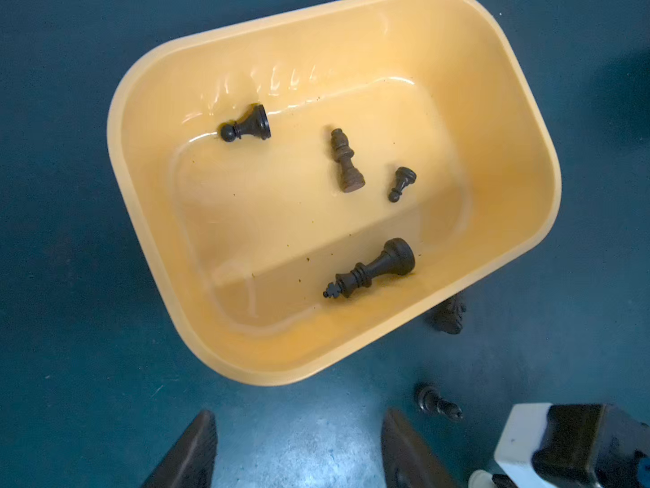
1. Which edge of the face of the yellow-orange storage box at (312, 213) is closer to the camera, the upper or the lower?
the lower edge
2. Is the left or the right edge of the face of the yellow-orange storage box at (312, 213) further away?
the right edge
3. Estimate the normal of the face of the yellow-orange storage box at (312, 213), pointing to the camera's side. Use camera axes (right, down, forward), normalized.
(0.30, -0.18, -0.94)
